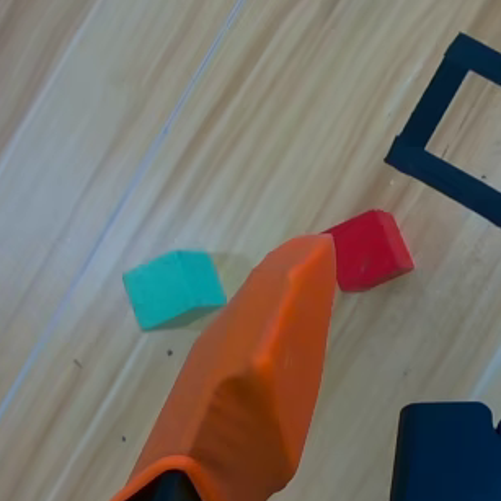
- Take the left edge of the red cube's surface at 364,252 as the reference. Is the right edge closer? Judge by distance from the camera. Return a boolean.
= True
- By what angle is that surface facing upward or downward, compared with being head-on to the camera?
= Upward by 1°.
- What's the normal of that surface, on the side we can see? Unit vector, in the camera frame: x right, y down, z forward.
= [-0.46, -0.03, -0.89]
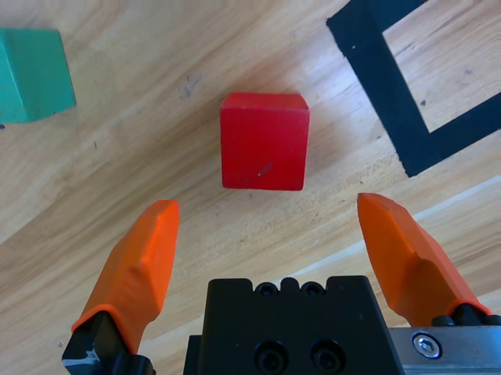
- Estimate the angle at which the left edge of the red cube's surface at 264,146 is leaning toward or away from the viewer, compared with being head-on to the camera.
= Away from the viewer by 1°.
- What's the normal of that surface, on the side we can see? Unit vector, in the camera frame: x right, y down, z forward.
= [-0.06, 0.43, -0.90]
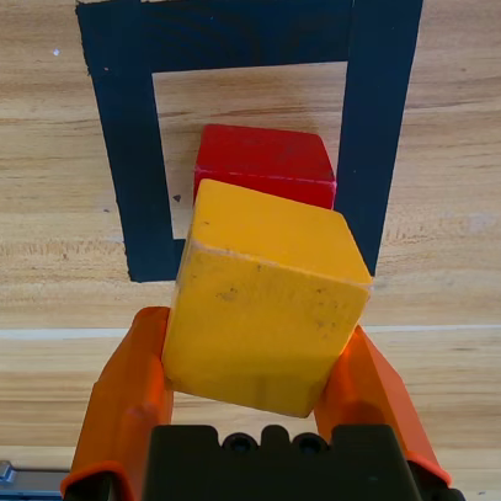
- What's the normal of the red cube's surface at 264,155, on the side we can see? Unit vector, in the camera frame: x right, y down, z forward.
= [0.10, -0.84, -0.54]
